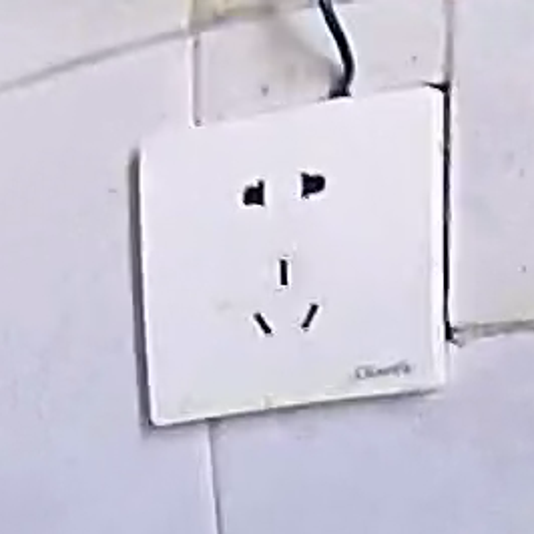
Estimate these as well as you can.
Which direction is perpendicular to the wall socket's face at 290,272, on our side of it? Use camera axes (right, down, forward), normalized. x=-0.42, y=-0.04, z=-0.91
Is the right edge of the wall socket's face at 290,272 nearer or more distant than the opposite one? Nearer
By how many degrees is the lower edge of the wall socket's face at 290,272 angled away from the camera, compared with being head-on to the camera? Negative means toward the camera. -2
